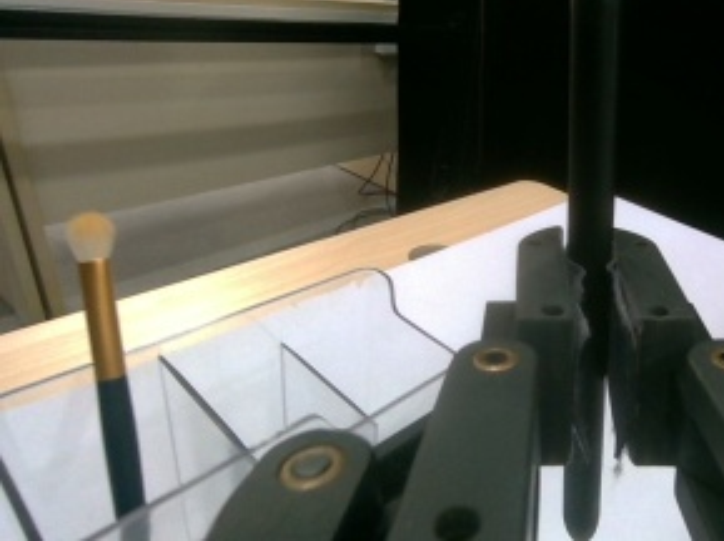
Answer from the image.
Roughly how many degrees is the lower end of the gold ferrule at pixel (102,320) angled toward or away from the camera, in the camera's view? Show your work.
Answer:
Ends: lower (111,379); upper (93,261)
Axis, upper to lower (right, down, forward): (0.13, 0.99, 0.05)
Result: 4 degrees away.
